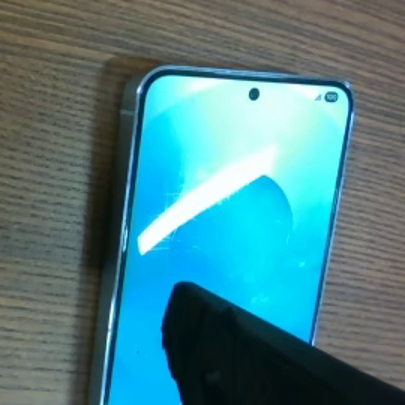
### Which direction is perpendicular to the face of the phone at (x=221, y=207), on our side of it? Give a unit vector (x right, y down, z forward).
[0.64, 0.24, -0.73]

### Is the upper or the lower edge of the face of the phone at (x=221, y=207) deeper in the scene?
The lower edge

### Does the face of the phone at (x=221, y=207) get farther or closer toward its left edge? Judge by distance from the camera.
Closer

